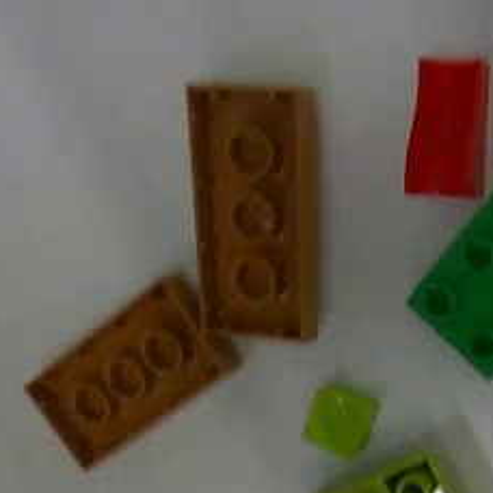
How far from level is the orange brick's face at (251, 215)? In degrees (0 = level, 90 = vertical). 1°.
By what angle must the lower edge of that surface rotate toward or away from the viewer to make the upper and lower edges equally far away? Turn it toward the viewer by 5°.
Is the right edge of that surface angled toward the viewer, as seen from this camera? Yes.
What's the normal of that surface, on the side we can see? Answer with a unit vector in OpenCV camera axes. (-0.45, 0.10, -0.89)
